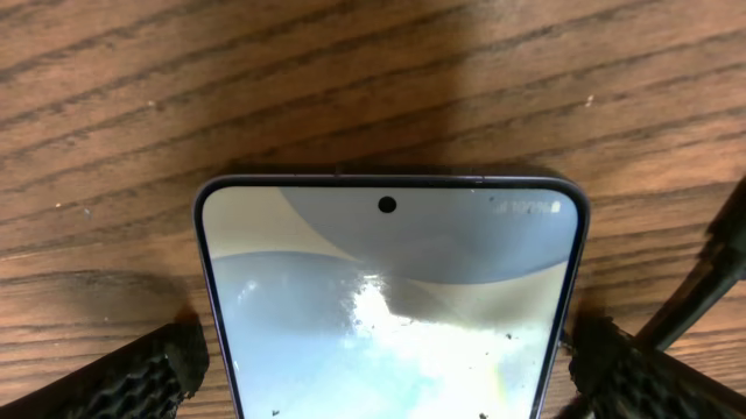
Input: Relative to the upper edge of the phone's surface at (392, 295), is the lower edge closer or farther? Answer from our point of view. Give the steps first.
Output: Normal (right, down, forward): x=-0.02, y=0.41, z=-0.91
Result: Farther
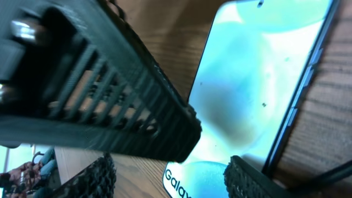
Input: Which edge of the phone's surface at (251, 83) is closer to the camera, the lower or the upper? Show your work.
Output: Normal (right, down, forward): x=-0.73, y=-0.13, z=-0.68
Result: Lower
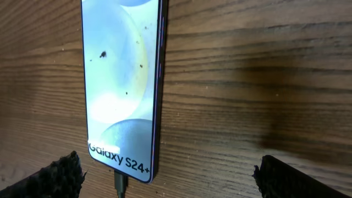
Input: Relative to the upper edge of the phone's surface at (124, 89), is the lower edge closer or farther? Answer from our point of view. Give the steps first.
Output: Normal (right, down, forward): x=-0.44, y=0.20, z=-0.87
Result: Farther
